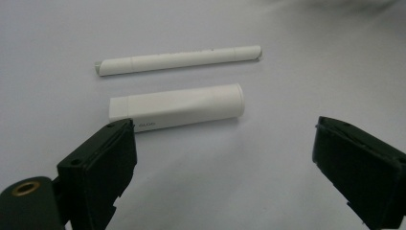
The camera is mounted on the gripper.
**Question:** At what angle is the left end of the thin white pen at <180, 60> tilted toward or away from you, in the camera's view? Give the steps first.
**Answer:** Ends: left <95, 70>; right <261, 51>
Axis, right to left (right, down, forward): x=-0.97, y=0.16, z=-0.19
Result: Toward by 8°.

